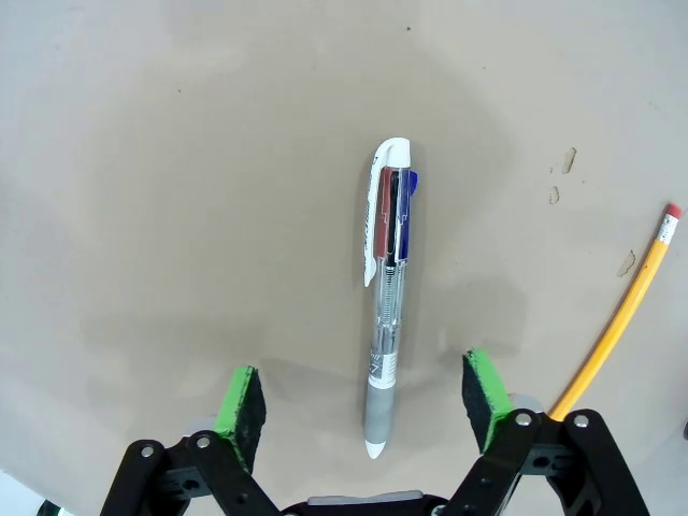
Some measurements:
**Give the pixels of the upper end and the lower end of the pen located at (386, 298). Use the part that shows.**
(391, 137) and (376, 458)

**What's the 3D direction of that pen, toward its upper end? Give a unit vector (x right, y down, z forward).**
[-0.01, -0.93, -0.37]

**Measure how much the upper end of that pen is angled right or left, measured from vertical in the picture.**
3 deg right

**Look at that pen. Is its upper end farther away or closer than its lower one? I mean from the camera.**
closer

